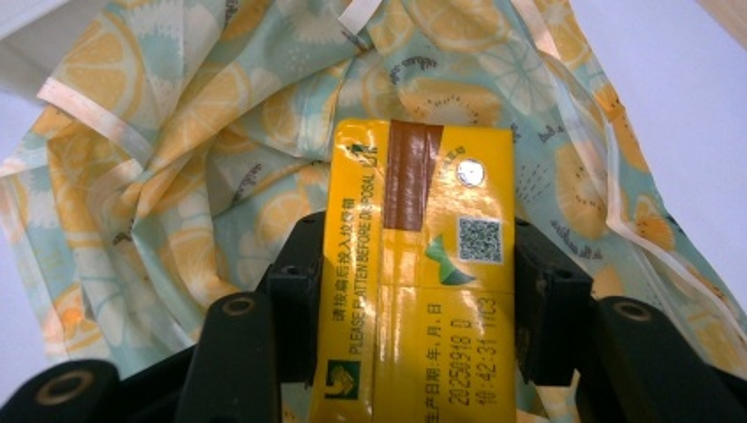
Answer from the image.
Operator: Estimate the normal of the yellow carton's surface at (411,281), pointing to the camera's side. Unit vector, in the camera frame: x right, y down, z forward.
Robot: [0.01, -0.28, -0.96]
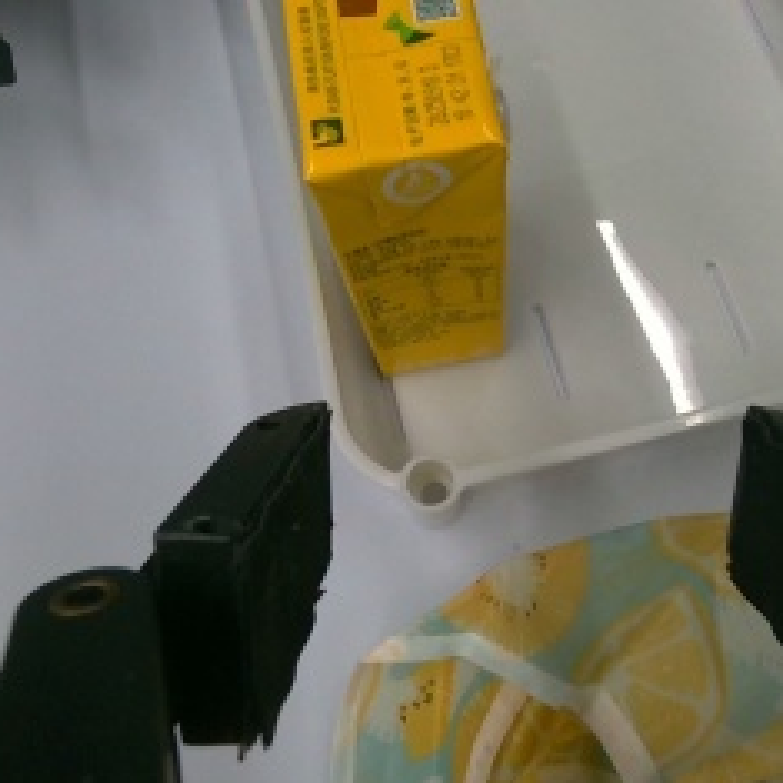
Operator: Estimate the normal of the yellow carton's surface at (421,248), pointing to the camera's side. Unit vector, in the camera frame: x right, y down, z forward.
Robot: [0.16, 0.91, -0.38]
